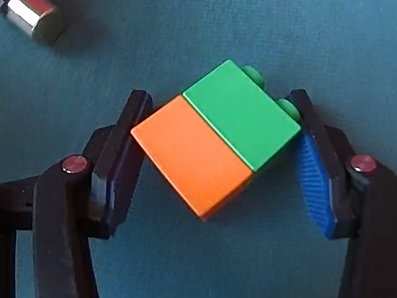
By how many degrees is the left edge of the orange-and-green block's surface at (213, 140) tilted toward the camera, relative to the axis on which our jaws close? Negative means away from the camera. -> 0
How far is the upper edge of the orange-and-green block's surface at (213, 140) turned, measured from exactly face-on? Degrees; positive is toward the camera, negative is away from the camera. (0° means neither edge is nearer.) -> -14
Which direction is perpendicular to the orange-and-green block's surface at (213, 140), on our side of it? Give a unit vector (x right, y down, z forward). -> (-0.05, -0.22, -0.97)
